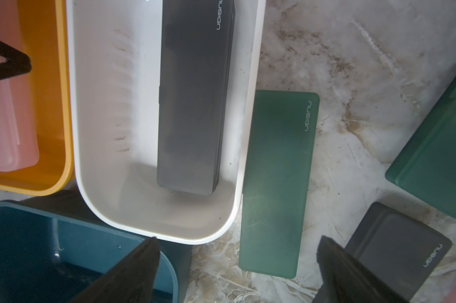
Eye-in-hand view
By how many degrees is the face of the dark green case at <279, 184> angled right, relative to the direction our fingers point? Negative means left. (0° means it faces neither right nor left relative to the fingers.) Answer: -7
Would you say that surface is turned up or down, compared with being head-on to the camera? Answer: down
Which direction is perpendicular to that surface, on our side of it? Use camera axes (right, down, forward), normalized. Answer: x=-0.19, y=0.18, z=-0.97
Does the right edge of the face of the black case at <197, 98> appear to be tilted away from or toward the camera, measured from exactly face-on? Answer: toward
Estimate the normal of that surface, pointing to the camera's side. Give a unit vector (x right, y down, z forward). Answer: x=-0.19, y=0.18, z=-0.97
